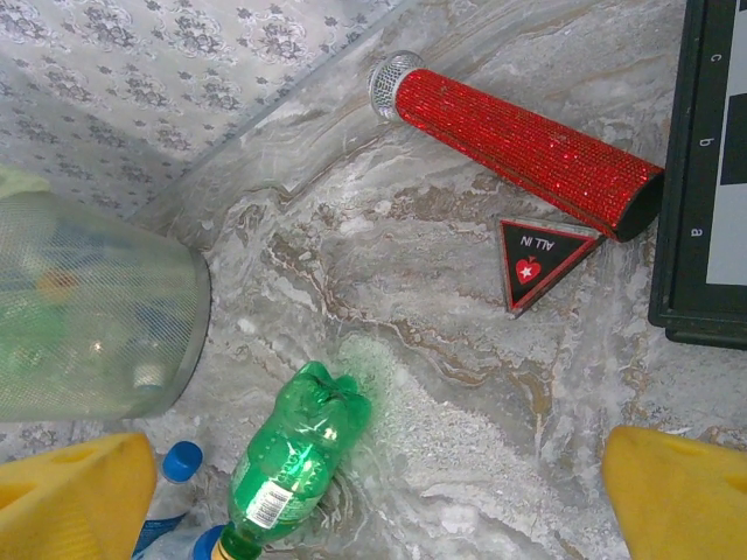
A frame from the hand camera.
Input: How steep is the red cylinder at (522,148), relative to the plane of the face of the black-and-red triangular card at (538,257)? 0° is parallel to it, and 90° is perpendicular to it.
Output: 1°
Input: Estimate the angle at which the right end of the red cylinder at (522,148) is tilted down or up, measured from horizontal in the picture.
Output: 27° down
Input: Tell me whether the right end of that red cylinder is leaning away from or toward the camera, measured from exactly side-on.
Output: Toward the camera
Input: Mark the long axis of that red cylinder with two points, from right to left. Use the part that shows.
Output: (654,216) and (398,85)
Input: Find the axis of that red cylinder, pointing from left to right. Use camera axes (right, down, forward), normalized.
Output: x=0.53, y=0.56, z=-0.64
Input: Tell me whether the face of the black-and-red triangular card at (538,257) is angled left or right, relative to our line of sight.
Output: Left
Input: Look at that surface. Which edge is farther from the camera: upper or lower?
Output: The upper edge
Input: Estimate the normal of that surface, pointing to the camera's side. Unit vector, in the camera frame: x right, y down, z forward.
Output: x=-0.66, y=-0.24, z=-0.71
